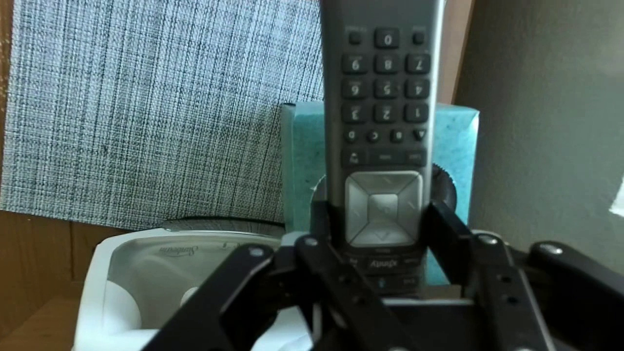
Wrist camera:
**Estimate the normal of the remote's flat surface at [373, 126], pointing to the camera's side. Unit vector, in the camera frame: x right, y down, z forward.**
[0.03, 0.22, -0.98]

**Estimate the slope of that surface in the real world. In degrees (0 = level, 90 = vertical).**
7 degrees

